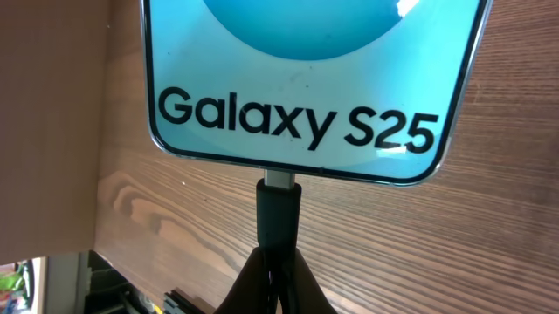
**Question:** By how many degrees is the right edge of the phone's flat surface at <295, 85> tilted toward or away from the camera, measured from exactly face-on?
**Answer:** 6 degrees toward the camera

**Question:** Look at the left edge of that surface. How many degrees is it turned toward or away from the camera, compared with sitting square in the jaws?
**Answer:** 9 degrees away from the camera

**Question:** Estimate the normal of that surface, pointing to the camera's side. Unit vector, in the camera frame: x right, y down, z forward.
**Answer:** x=-0.15, y=0.28, z=-0.95

